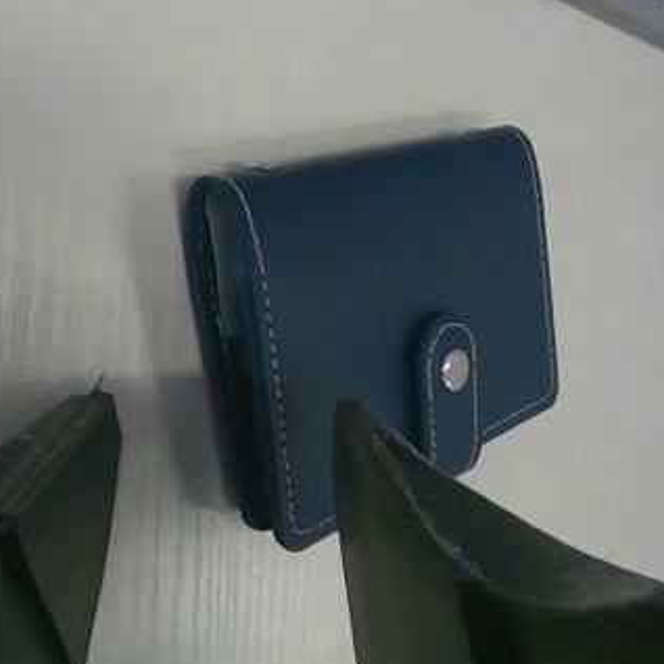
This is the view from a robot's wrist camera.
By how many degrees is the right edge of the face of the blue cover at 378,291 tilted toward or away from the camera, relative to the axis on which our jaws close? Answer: 38 degrees away from the camera
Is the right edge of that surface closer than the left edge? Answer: no
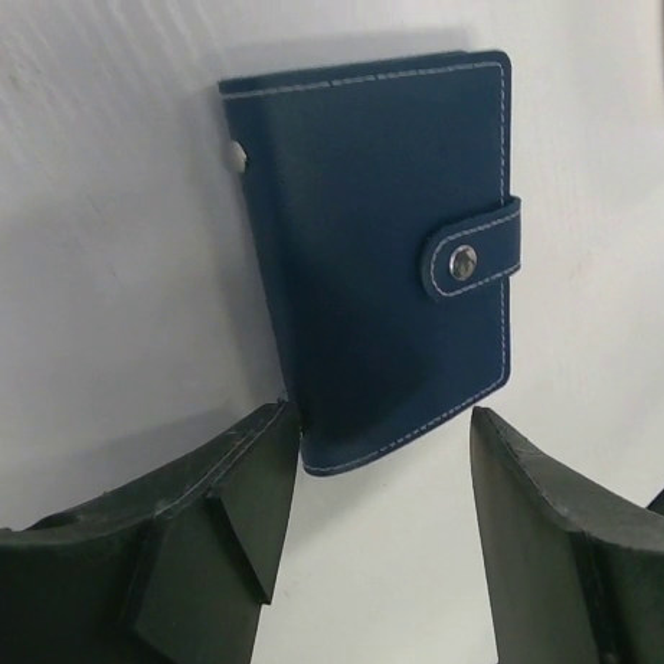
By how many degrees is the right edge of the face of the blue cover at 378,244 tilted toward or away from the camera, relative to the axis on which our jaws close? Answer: 34 degrees away from the camera
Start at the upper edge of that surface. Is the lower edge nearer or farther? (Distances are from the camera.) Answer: farther
